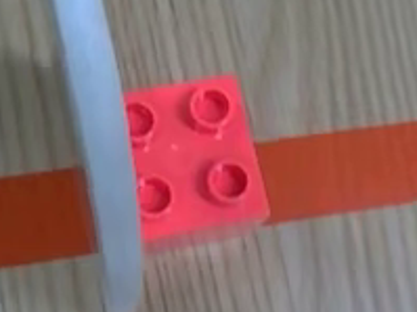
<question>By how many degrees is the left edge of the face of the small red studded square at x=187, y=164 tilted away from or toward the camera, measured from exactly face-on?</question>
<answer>5° toward the camera</answer>
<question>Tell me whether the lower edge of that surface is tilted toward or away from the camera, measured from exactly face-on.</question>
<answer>Toward the camera</answer>
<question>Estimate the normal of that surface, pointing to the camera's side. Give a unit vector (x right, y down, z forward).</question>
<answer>[0.11, -0.27, -0.96]</answer>
